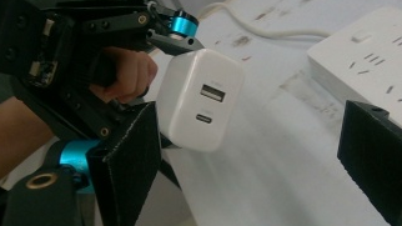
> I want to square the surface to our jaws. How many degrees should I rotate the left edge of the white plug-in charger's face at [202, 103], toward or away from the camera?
turn it 19 degrees away from the camera
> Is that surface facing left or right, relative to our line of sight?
right
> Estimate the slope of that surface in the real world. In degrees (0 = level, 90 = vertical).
69 degrees
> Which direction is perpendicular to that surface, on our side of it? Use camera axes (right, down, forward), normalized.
[0.23, 0.08, -0.97]
